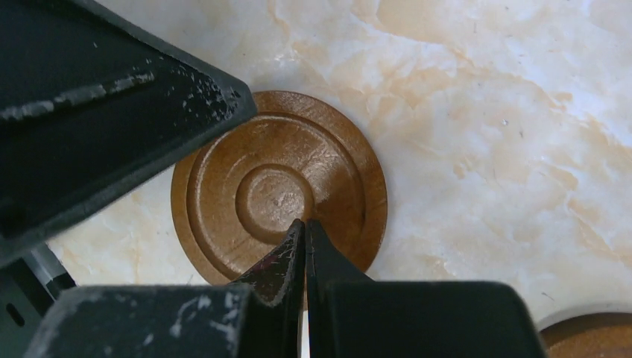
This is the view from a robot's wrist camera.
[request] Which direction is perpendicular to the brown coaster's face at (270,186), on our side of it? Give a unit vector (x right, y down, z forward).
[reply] (-0.15, 0.08, -0.99)
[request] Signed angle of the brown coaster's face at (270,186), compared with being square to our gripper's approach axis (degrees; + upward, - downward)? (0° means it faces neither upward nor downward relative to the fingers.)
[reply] 44
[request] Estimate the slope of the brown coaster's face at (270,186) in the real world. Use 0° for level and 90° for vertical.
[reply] 2°
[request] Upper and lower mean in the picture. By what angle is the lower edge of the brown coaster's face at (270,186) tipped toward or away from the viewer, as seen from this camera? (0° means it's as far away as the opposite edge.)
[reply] away by 6°
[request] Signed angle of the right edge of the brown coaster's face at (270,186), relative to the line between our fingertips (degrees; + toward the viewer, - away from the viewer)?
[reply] 9
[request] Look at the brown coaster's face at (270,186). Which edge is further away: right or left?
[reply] left
